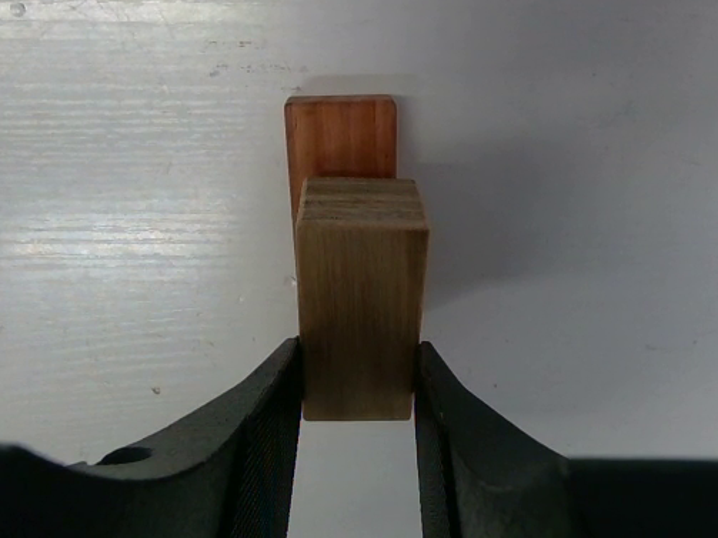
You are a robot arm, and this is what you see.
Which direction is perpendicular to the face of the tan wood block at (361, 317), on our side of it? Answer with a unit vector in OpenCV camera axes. (0.00, 0.45, -0.89)
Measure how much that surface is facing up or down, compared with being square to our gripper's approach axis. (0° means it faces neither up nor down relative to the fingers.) 22° up.
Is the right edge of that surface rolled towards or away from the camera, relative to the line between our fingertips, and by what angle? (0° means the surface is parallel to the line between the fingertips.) 3° away.
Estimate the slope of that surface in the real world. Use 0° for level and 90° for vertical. 4°.
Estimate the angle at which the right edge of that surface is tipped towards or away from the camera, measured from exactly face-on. 0°.
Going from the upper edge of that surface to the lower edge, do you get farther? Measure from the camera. Yes.
